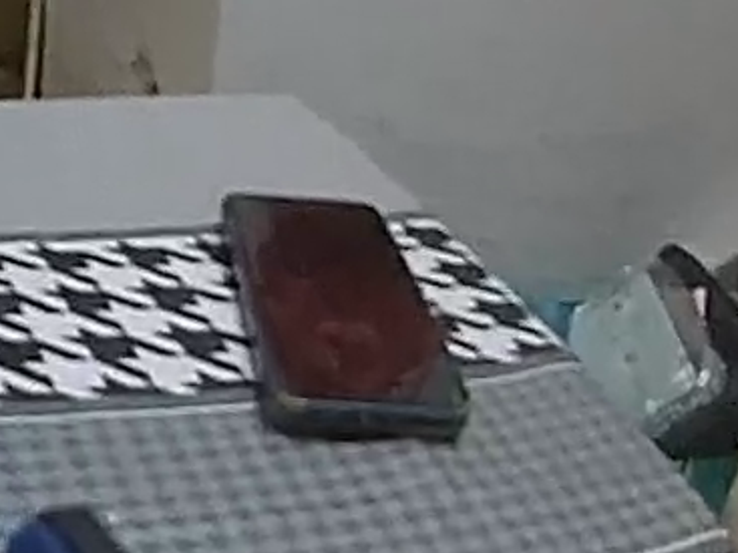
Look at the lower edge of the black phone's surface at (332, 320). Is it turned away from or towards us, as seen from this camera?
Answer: towards
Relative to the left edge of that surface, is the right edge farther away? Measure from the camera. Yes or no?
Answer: yes
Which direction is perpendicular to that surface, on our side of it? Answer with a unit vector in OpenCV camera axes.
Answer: (0.20, -0.88, -0.44)
